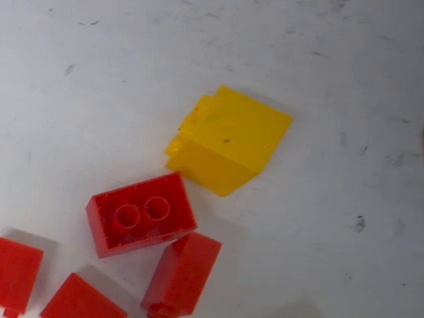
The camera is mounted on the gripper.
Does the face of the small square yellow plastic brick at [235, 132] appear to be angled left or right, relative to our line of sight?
right

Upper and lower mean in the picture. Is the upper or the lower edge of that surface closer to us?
lower

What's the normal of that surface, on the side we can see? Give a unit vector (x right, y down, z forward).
(0.41, -0.40, -0.82)

